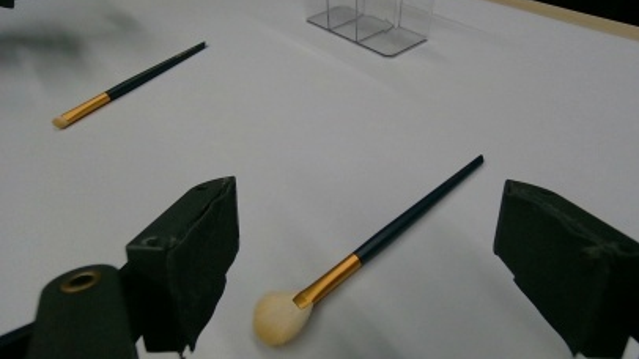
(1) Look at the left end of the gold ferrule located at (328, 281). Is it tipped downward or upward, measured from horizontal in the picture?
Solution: down
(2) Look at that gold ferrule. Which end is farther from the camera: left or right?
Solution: right
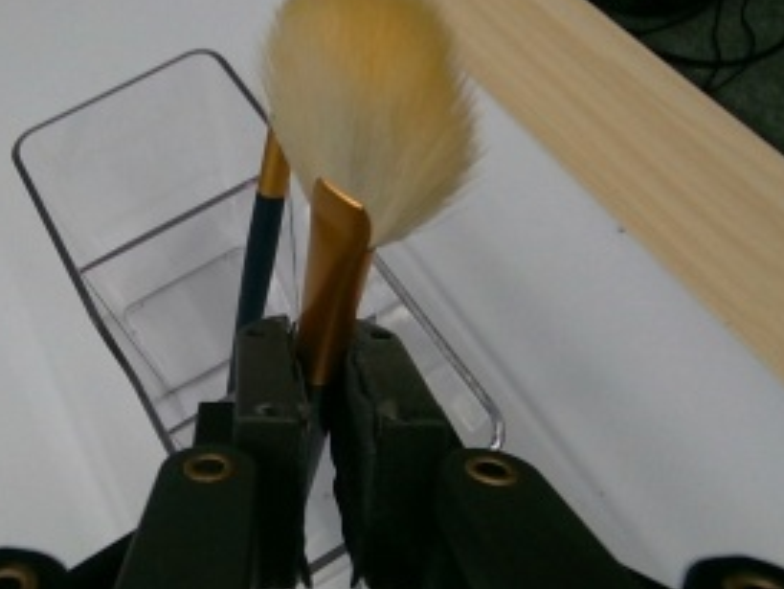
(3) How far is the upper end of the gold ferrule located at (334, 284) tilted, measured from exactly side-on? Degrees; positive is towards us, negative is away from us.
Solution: 35
